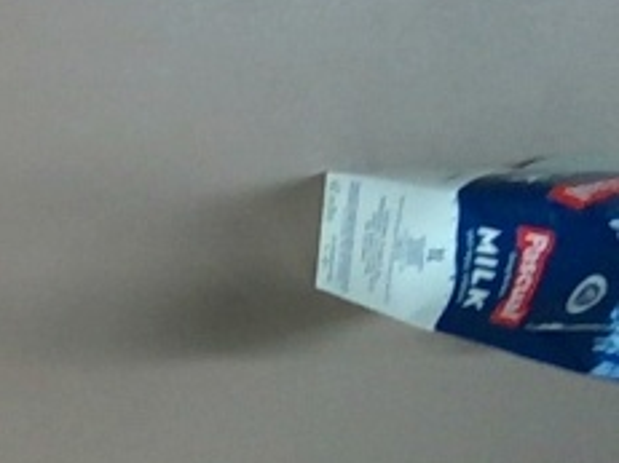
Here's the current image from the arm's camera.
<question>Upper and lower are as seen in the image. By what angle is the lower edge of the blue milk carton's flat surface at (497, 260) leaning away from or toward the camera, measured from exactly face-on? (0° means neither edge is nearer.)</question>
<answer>8° toward</answer>
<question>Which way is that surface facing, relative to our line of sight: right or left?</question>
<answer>left</answer>
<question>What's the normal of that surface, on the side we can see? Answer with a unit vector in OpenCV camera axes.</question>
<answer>x=-0.80, y=-0.11, z=-0.59</answer>
